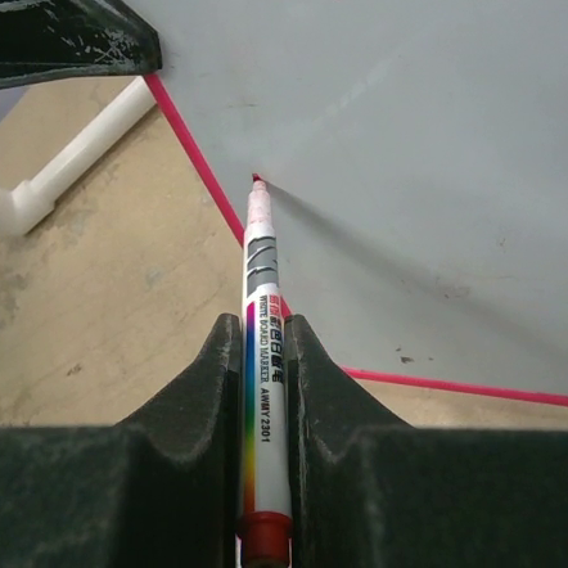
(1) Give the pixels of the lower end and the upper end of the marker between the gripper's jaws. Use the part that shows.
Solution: 269,567 and 258,177
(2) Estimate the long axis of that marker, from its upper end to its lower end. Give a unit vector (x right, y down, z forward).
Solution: (0.05, 0.59, -0.81)
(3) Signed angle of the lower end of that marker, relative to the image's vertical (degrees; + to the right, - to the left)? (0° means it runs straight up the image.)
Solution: 2
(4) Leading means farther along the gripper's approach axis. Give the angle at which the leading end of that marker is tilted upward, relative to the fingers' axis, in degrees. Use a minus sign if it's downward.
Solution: -12
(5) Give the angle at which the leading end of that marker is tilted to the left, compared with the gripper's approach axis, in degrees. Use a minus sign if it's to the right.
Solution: 2
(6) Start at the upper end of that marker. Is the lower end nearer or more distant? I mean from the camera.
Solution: Nearer.
